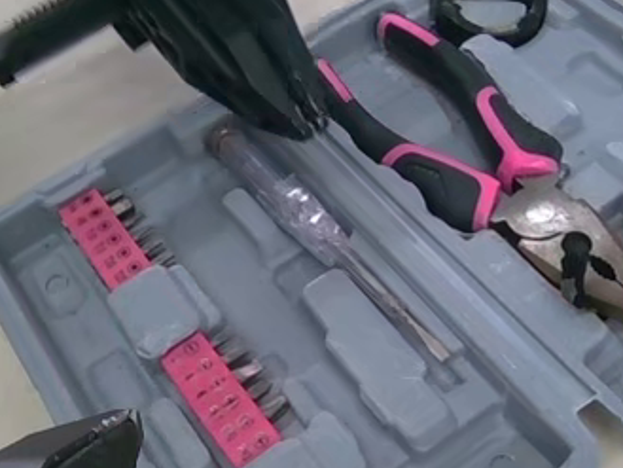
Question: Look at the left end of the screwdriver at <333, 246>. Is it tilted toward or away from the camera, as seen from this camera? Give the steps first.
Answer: Ends: left <213, 129>; right <448, 360>
Axis, right to left (right, down, forward): x=-0.60, y=-0.59, z=0.54
Result: away

